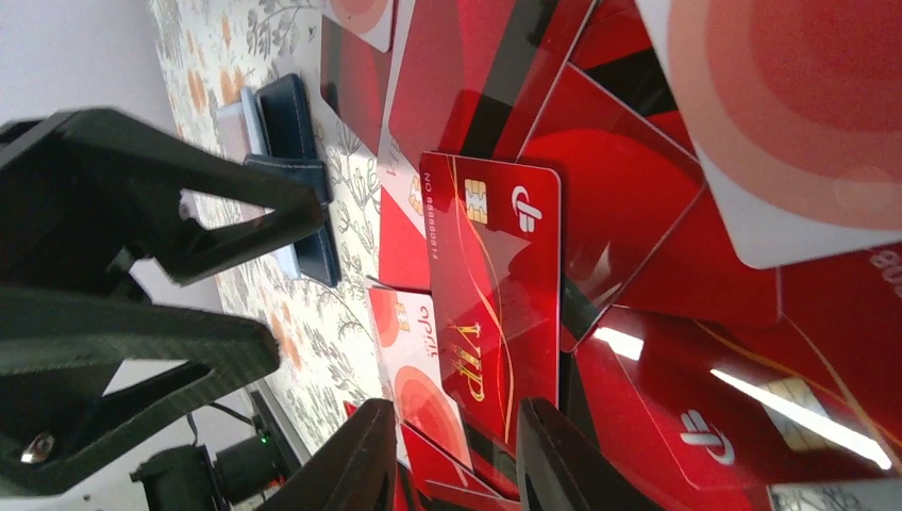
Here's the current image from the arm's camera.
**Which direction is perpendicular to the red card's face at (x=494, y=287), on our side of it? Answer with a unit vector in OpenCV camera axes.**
x=-0.80, y=0.26, z=-0.54

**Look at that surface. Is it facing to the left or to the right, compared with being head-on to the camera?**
Left.

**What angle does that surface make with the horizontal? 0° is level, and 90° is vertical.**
1°.

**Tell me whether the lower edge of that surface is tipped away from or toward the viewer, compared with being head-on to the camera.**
Away.

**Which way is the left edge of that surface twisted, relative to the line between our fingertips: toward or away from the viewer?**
Away.

